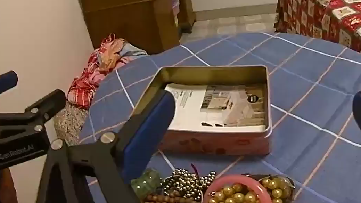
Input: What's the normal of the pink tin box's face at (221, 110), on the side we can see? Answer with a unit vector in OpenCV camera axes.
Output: [-0.26, -0.73, -0.63]
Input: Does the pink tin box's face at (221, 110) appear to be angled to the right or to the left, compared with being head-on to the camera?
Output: left
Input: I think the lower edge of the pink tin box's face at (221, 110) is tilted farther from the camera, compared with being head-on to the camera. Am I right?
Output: no
